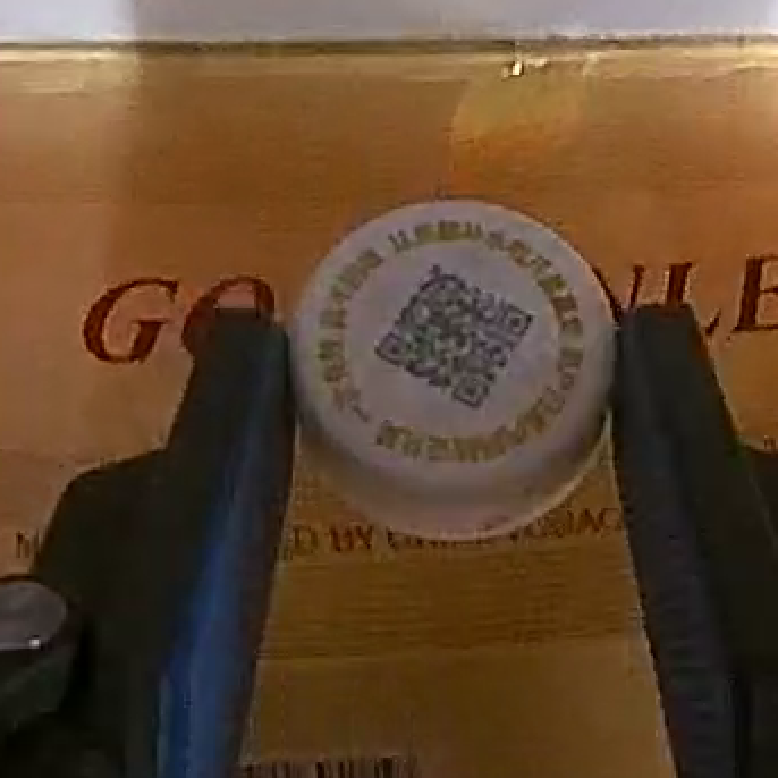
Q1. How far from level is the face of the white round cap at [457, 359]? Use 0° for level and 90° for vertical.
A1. 7 deg

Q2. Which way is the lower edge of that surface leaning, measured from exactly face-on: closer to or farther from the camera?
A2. closer

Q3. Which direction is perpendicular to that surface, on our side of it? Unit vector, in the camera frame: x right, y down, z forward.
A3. (-0.02, -0.35, -0.94)

